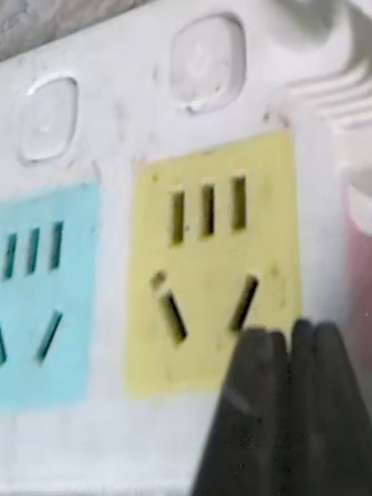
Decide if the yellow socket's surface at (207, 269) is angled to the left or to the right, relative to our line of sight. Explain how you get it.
Normal (right, down, forward): x=-0.61, y=-0.11, z=-0.78
Result: to the left

